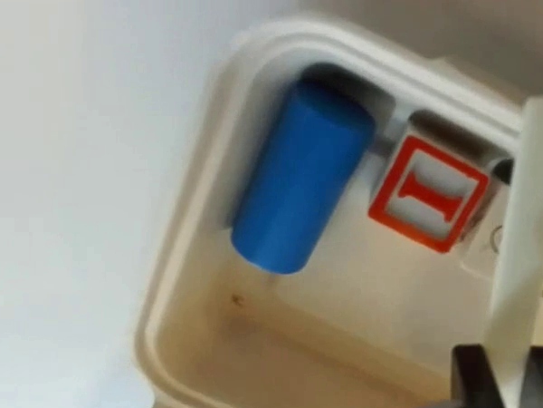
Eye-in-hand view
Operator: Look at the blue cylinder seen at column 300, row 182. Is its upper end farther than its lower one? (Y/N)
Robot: N
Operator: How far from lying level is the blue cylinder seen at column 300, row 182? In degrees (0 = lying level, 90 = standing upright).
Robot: 0 deg
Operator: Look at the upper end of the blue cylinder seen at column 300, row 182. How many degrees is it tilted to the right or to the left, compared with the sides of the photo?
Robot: 24 deg to the right
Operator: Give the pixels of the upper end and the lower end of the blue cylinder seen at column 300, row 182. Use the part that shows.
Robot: column 340, row 93 and column 261, row 268
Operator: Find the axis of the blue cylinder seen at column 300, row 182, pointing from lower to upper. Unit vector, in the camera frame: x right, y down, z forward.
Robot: x=0.37, y=-0.82, z=-0.44
